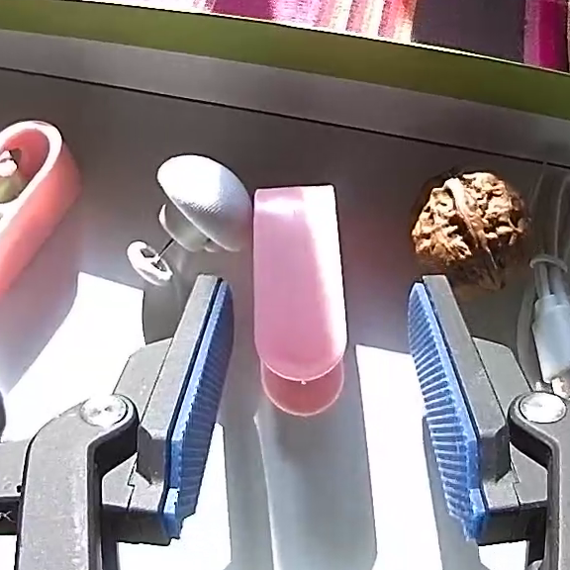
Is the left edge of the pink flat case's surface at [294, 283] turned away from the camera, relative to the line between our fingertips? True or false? true
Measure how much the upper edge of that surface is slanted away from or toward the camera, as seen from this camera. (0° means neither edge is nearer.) 26 degrees away from the camera
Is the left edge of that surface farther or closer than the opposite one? farther
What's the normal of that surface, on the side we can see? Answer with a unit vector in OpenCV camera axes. x=-0.19, y=-0.43, z=-0.89
